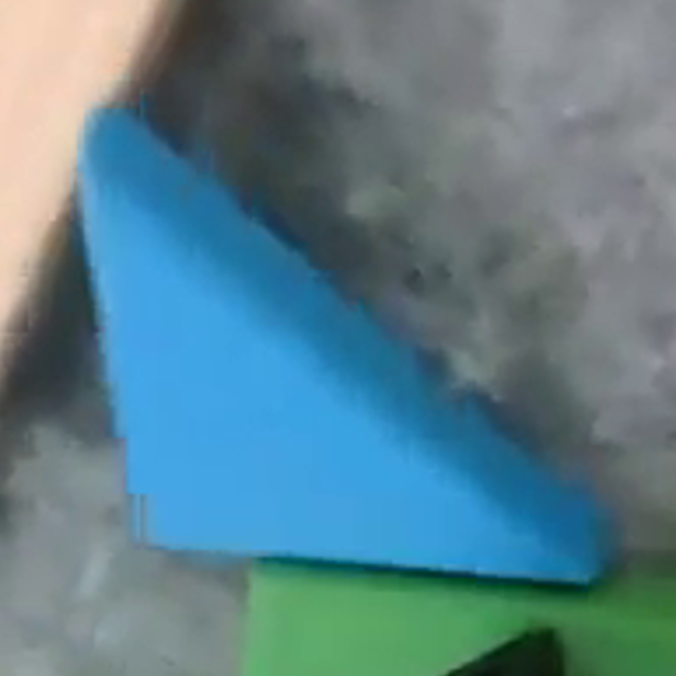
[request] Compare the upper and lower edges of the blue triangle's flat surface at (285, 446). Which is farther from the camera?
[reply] lower
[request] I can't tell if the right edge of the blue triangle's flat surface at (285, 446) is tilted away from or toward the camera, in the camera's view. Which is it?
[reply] toward
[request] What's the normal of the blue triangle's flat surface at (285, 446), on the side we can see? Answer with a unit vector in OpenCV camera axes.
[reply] (-0.19, 0.45, -0.87)
